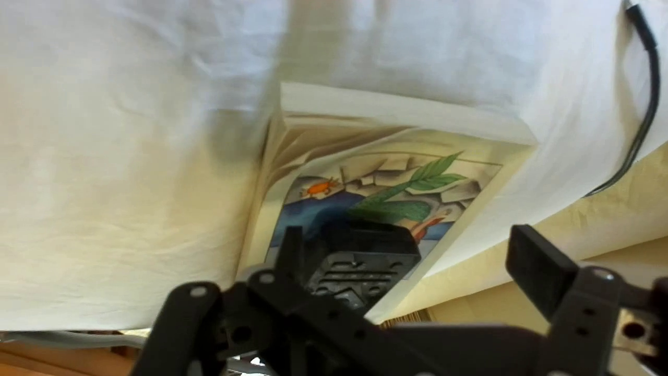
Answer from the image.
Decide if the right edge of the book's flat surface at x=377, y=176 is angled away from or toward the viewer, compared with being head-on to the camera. away
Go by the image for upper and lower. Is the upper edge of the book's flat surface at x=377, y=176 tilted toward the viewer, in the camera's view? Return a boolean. true
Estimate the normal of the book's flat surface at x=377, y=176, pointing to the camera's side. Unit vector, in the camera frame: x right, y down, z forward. (0.26, 0.72, -0.64)
